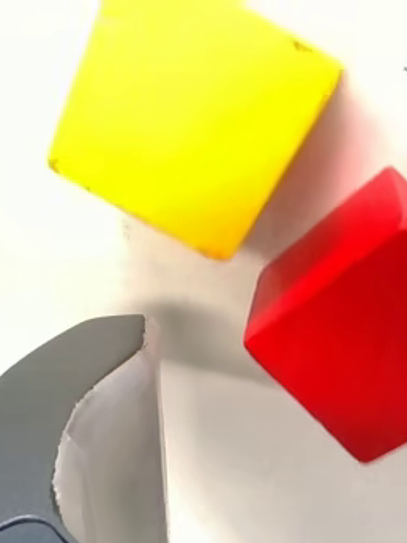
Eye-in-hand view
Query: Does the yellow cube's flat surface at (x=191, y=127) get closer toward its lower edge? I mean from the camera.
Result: nope
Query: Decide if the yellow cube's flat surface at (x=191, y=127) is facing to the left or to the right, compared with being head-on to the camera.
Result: left
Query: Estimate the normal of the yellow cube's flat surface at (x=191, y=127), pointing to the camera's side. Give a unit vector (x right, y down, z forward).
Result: x=-0.12, y=0.36, z=-0.93
